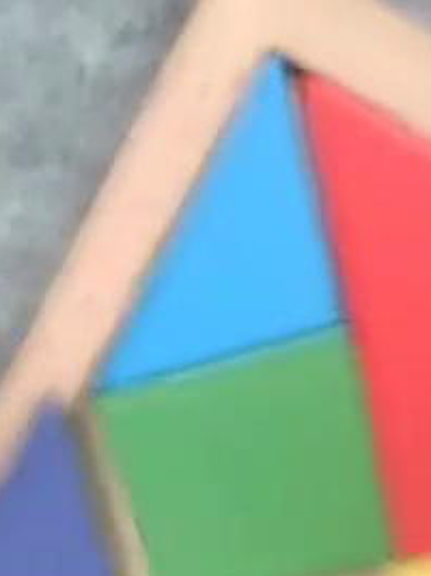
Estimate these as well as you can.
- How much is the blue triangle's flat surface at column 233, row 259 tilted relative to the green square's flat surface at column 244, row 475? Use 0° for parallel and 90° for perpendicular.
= 1°
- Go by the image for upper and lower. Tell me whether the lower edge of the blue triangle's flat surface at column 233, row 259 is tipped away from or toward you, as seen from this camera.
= away
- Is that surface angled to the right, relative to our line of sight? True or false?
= true
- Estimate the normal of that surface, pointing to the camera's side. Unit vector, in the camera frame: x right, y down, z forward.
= [0.12, 0.26, -0.96]
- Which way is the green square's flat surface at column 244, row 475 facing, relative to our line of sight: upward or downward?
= down
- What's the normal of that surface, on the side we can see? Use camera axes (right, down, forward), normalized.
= [0.10, 0.26, -0.96]
